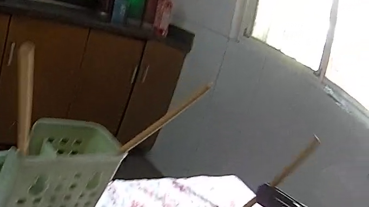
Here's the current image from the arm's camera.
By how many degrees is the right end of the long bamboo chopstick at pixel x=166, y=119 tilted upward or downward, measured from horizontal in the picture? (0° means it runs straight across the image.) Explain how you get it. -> Ends: right x=211, y=84; left x=119, y=152
Result: Up by 36°
